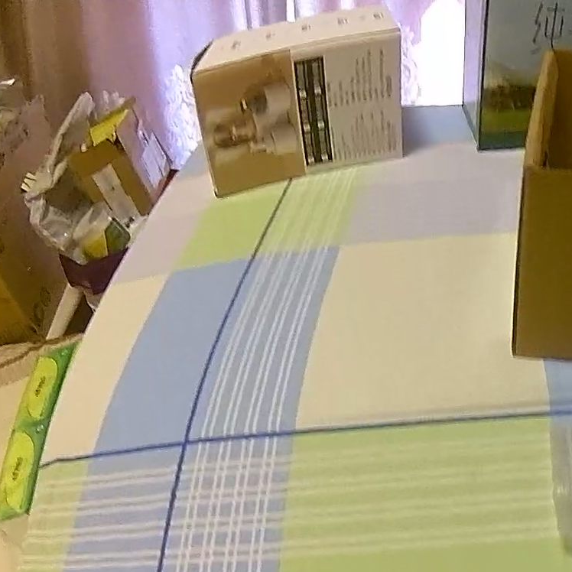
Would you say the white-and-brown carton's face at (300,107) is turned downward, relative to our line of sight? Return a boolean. True
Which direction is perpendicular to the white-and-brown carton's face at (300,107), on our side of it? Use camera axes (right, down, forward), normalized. (0.04, 0.61, -0.79)
